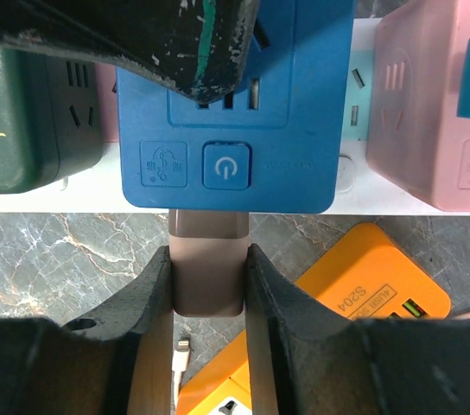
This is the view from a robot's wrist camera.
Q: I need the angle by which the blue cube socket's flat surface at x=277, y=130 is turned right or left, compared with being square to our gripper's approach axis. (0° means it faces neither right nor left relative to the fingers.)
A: 4 degrees left
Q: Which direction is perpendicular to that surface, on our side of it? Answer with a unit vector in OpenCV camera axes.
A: x=-0.01, y=0.26, z=-0.96
